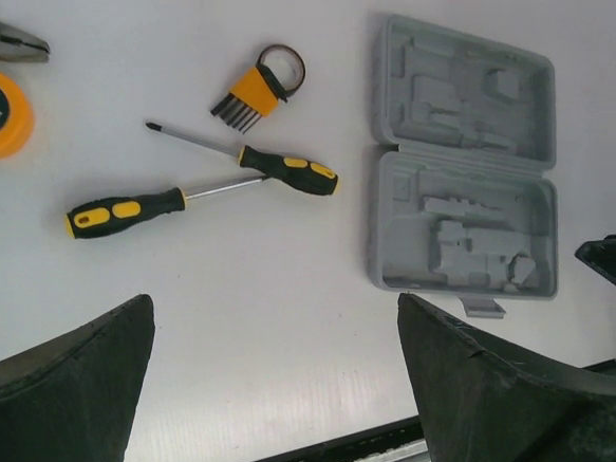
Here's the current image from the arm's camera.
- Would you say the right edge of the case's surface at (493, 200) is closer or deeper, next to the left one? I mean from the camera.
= deeper
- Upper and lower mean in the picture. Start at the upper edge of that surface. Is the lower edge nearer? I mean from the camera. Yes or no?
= yes
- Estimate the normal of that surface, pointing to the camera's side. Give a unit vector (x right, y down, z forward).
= (0.35, -0.10, -0.93)
